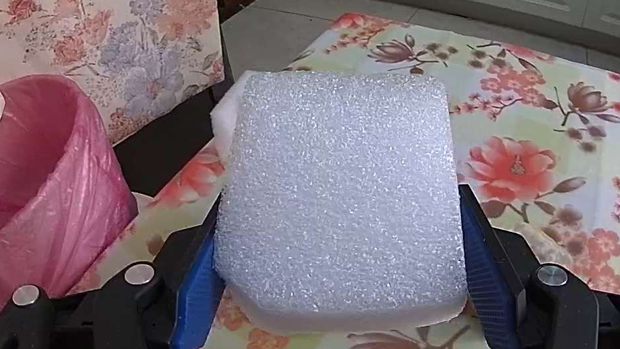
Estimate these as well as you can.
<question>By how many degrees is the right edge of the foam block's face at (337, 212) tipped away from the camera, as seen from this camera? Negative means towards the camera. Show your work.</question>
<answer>Normal (right, down, forward): x=-0.12, y=-0.44, z=-0.89
Result: -4</answer>
